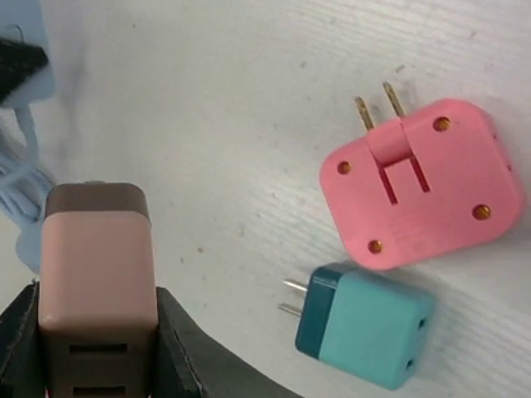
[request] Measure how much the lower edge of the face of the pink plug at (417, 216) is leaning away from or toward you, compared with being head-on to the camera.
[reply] away from me by 3°
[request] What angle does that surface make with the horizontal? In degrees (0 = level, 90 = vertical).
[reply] 0°
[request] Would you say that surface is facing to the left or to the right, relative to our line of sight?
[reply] to the left
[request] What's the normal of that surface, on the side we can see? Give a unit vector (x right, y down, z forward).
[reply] x=-0.51, y=0.03, z=-0.86
